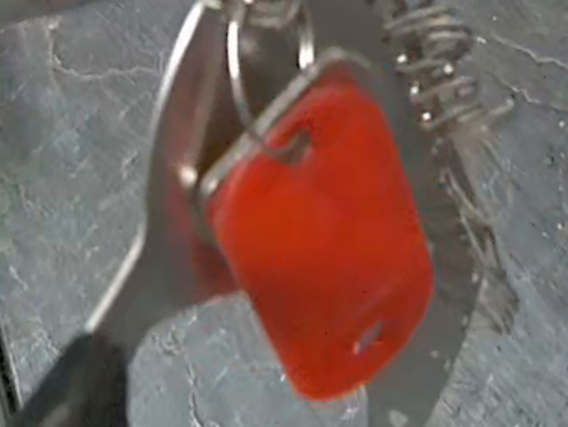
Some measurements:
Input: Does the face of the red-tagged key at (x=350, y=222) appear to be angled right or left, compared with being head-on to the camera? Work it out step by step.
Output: Normal (right, down, forward): [0.11, 0.50, -0.86]
Result: right
